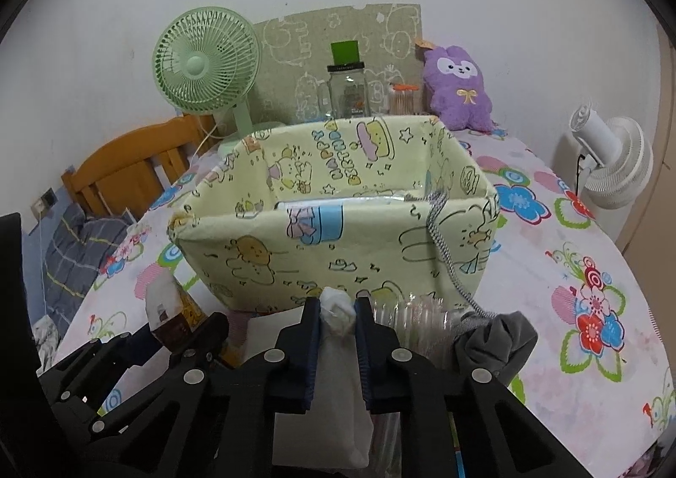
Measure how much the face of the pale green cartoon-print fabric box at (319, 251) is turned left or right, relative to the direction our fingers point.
4° left
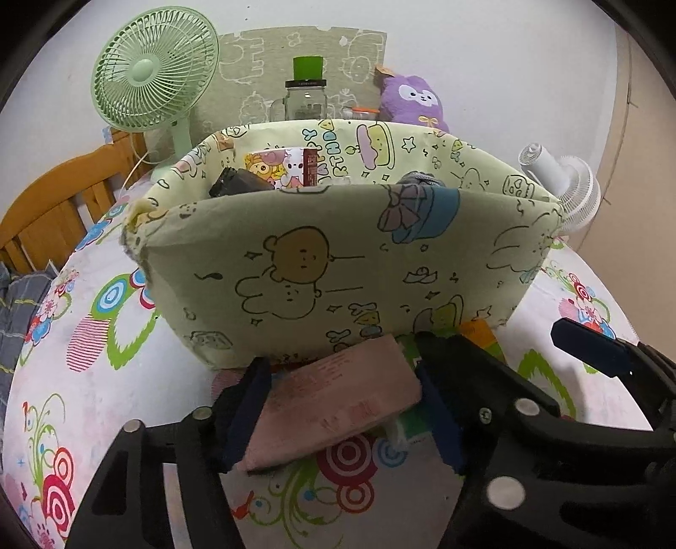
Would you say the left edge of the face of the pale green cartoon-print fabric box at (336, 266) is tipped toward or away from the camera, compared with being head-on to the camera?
toward
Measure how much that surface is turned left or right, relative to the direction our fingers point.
15° right
